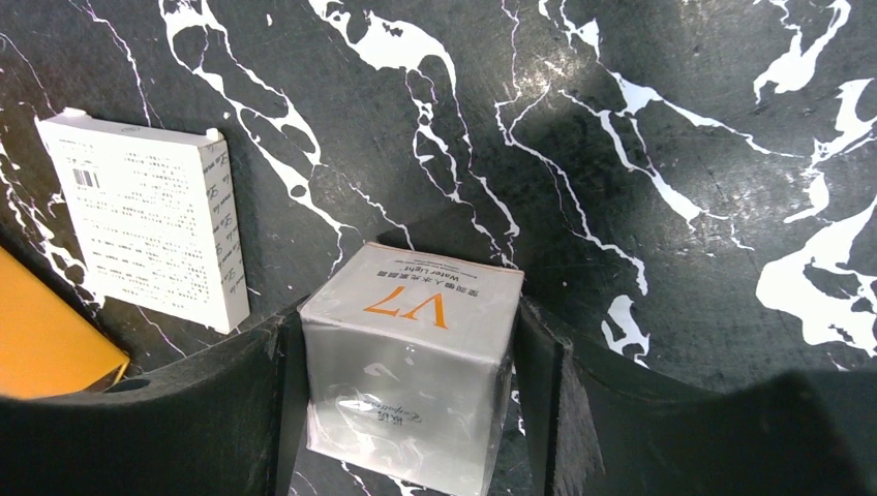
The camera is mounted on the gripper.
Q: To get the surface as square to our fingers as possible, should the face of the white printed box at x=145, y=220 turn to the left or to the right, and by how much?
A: turn it right by 21 degrees
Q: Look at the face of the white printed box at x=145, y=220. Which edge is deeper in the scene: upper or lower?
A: lower
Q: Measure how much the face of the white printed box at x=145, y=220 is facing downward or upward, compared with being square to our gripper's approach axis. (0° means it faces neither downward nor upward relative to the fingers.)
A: up by 25 degrees
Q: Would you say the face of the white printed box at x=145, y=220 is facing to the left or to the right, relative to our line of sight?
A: left
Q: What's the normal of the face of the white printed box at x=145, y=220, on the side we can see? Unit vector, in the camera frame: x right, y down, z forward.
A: x=-0.31, y=0.39, z=-0.86
